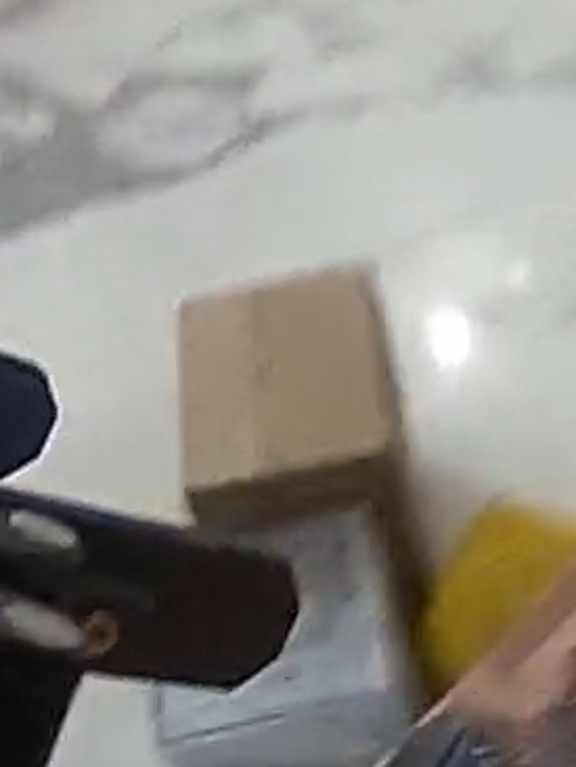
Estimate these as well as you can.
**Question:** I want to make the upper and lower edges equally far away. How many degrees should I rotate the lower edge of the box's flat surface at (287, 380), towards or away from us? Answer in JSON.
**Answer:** {"turn": "away", "degrees": 46}

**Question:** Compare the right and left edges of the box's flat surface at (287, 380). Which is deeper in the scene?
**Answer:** Left.

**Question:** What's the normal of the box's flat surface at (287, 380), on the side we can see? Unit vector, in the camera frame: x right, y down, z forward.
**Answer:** (-0.20, -0.71, -0.68)

